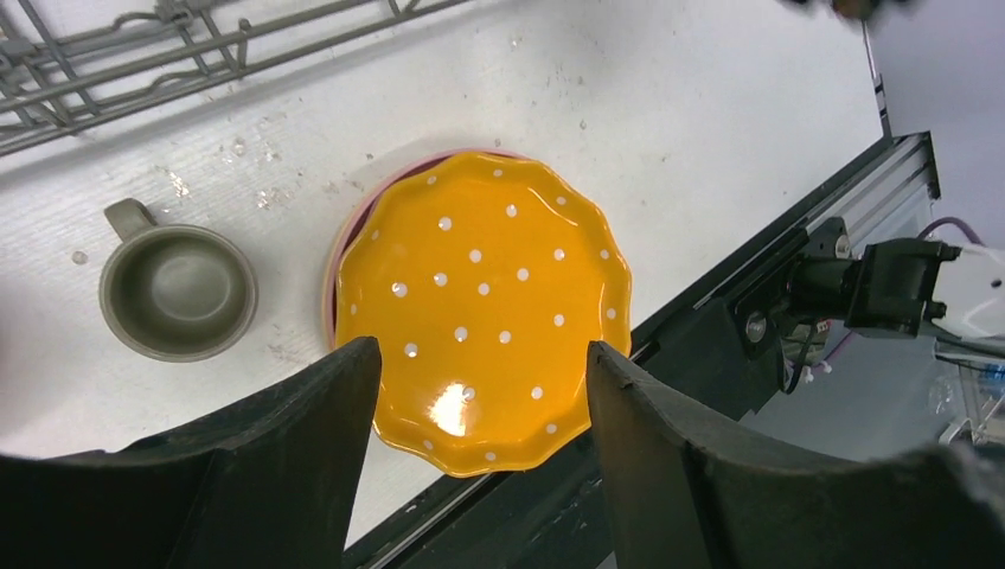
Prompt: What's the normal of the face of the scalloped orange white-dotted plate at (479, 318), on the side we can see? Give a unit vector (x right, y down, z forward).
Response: (0.39, 0.00, -0.92)

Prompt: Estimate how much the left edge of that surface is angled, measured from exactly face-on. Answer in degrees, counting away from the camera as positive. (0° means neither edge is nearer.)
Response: -20

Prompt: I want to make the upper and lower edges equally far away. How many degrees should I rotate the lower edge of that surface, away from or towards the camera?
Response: Turn it towards the camera by 4 degrees.

